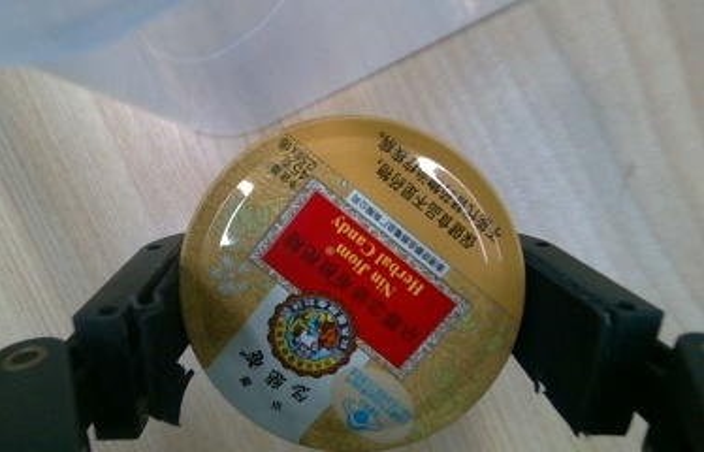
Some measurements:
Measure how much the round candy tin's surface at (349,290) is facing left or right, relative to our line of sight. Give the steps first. Normal (right, down, forward): [0.07, 0.13, -0.99]
Result: 4 deg right
